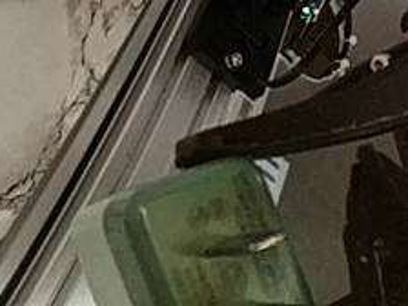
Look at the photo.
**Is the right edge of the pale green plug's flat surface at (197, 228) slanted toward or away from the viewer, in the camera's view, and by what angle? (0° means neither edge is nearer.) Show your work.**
Normal (right, down, forward): x=0.39, y=-0.18, z=-0.91
Result: 22 degrees away from the viewer

